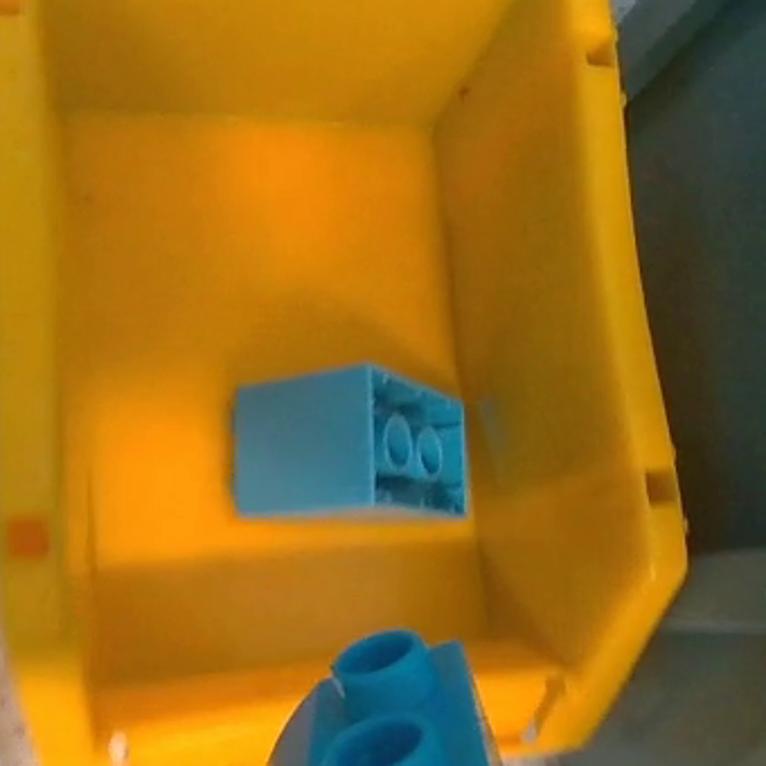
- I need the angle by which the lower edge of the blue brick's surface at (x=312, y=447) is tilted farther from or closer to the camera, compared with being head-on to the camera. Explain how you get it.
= Normal (right, down, forward): [-0.51, -0.14, -0.85]
Result: Closer to the camera by 5 deg
